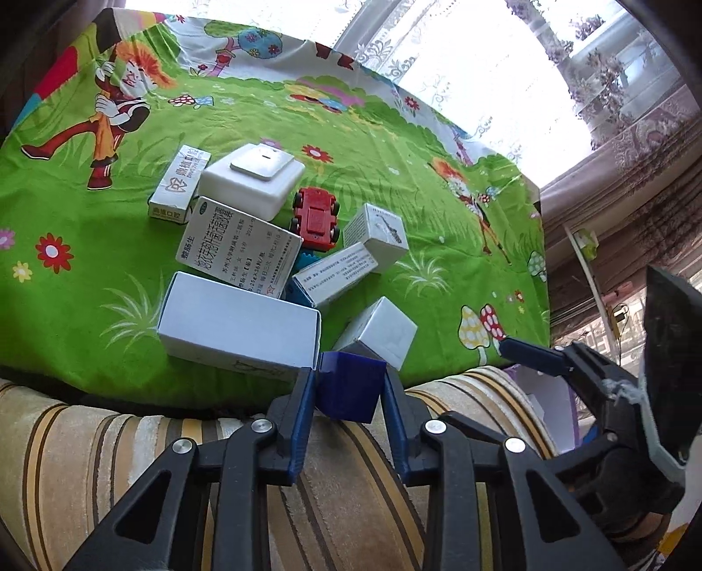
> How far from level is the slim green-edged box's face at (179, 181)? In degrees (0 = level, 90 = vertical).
5 degrees.
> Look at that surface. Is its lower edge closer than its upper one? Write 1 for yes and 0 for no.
1
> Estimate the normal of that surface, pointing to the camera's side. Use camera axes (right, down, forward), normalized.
(0.56, -0.46, -0.69)
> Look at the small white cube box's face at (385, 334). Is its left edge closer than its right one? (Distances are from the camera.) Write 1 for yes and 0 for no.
1
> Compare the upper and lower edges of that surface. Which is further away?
Upper.
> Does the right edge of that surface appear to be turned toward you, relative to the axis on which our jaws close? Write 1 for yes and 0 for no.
0
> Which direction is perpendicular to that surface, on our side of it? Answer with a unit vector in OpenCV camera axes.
(0.48, -0.45, -0.75)
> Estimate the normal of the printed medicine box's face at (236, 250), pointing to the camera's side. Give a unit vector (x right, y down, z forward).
(0.28, 0.16, -0.95)
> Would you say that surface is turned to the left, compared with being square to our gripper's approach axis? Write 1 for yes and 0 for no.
0
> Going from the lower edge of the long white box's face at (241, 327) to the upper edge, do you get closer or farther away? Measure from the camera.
Farther away.
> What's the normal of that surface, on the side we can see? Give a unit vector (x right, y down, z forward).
(0.48, -0.42, -0.77)
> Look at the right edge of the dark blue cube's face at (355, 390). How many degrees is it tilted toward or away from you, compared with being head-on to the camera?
15 degrees away.
